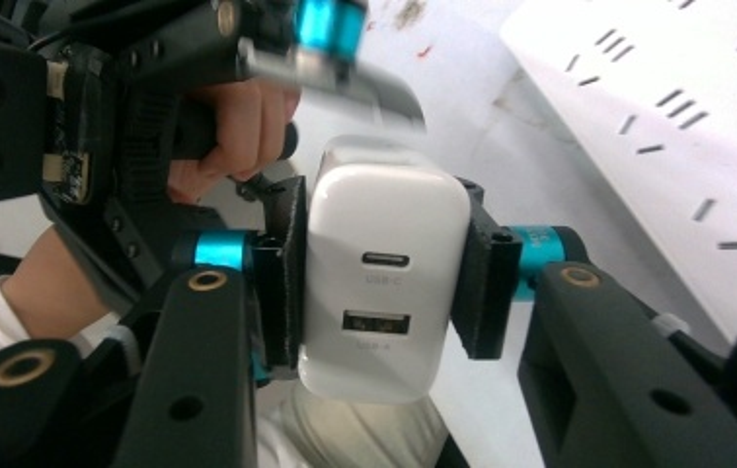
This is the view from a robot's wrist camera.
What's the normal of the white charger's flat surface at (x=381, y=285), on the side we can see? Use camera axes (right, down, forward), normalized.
[0.06, 0.27, -0.96]
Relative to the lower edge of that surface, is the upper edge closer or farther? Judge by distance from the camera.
Closer
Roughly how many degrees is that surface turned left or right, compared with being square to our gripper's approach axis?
1° left
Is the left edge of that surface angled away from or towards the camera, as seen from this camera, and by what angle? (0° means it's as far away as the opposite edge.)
5° towards
